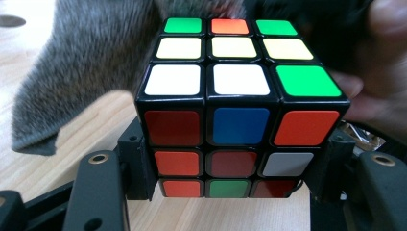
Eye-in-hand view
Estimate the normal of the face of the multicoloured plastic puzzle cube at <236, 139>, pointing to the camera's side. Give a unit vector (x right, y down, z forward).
[-0.02, 0.67, -0.74]

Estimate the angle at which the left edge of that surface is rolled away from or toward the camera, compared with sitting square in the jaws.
away by 1°

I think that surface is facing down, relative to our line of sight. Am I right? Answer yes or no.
yes

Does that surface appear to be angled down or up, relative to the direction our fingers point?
down

